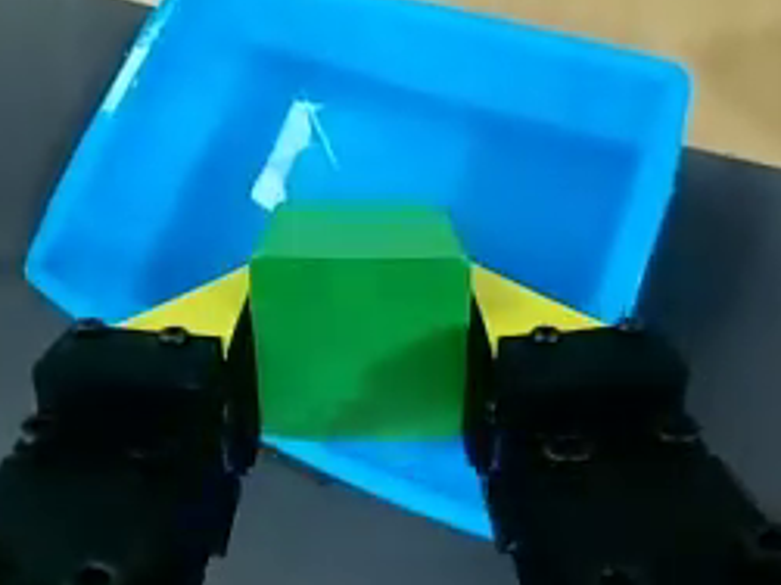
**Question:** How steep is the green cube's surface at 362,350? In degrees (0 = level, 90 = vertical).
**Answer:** 29 degrees

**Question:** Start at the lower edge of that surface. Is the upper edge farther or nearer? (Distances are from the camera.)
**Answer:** nearer

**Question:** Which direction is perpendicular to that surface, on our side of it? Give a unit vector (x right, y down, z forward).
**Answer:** (0.04, 0.27, -0.96)

